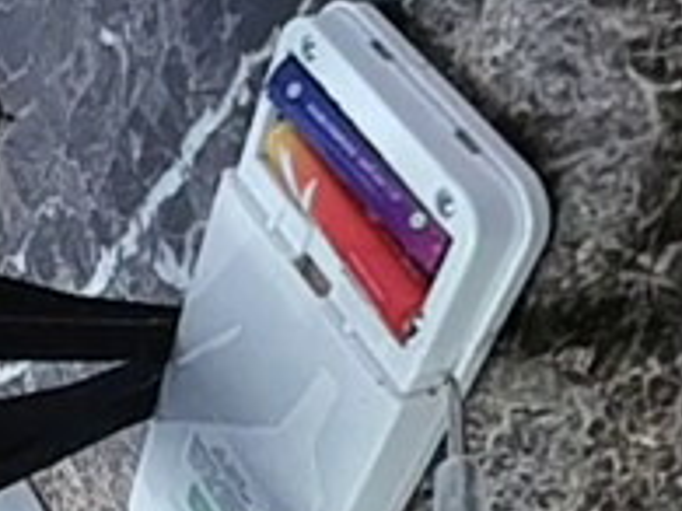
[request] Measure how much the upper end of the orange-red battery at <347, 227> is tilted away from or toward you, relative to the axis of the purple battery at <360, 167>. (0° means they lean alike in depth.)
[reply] 2 degrees away from me
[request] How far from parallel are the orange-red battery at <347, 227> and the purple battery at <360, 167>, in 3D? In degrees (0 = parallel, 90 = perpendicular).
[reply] 2 degrees
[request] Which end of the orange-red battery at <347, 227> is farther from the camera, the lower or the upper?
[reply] the upper end
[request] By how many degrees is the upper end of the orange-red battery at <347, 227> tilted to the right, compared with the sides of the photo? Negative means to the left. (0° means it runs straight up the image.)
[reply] -38
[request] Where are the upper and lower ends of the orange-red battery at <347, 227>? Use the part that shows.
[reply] <270, 129> and <425, 324>
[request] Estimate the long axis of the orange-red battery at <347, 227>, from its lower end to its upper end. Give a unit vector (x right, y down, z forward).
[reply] (-0.53, -0.68, 0.51)
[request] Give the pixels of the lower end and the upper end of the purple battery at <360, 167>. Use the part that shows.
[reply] <445, 266> and <275, 69>
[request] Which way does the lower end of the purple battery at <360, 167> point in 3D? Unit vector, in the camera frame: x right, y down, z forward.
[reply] (0.55, 0.68, -0.49)
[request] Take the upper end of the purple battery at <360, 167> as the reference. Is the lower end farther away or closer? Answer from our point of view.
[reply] closer
